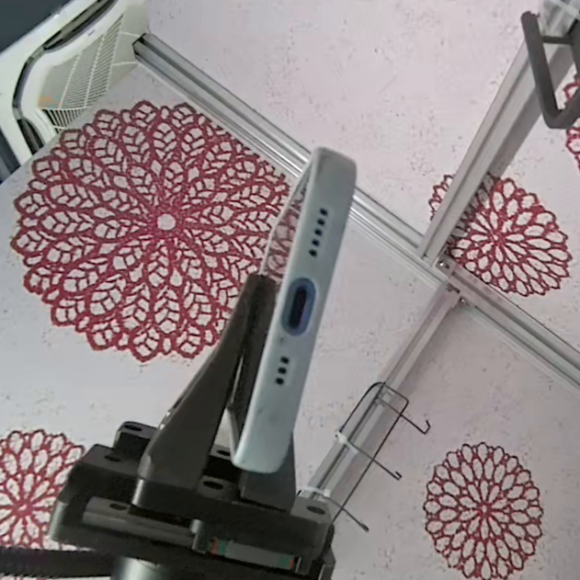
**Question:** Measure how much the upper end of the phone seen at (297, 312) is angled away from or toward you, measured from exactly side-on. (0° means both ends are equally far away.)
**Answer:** away from me by 5 degrees

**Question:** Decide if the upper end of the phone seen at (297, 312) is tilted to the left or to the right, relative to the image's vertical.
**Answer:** to the right

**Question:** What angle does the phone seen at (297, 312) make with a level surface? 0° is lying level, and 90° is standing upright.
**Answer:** 21 degrees

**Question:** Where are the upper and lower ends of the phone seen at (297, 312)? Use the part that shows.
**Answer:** (336, 152) and (258, 473)

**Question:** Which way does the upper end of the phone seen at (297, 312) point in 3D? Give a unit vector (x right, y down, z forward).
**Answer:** x=0.25, y=-0.96, z=0.11

